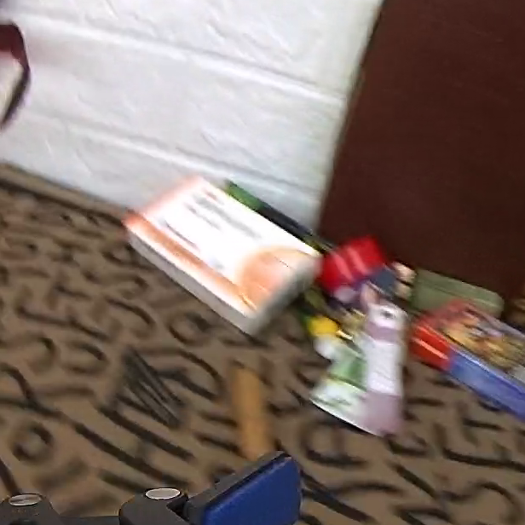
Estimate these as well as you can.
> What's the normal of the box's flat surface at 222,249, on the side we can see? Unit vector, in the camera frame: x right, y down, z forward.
[-0.05, -0.68, -0.73]
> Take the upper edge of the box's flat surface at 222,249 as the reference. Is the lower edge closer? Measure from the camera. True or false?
True
